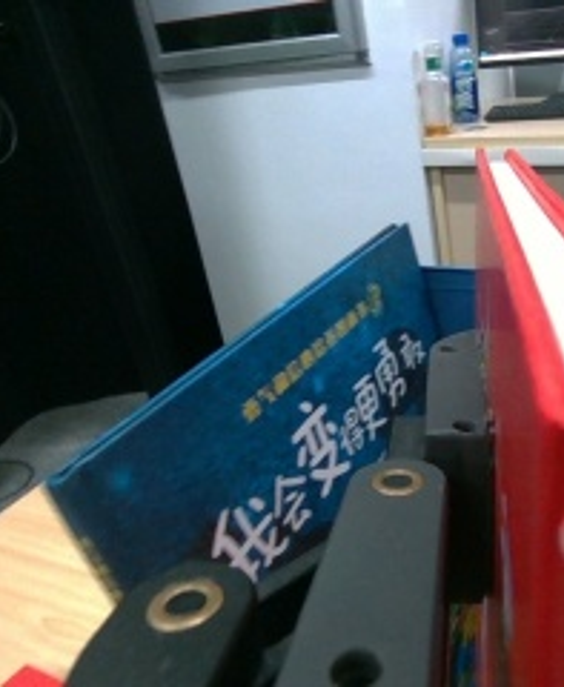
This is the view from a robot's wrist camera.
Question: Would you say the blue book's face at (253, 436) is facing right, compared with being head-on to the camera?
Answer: yes

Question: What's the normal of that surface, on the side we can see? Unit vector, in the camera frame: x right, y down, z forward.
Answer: x=0.77, y=-0.04, z=-0.64

